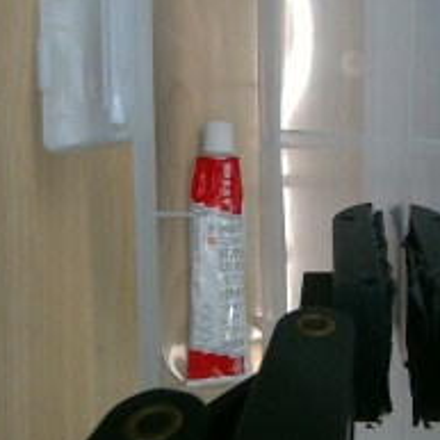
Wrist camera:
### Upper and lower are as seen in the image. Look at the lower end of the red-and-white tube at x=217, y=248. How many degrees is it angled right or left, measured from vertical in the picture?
Right by 1°.

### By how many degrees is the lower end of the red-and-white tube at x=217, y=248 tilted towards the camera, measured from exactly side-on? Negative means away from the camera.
0

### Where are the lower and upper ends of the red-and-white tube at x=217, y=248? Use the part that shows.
x=219, y=378 and x=215, y=121

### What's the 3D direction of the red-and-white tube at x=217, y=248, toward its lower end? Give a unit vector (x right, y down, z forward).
[0.02, 1.00, -0.06]

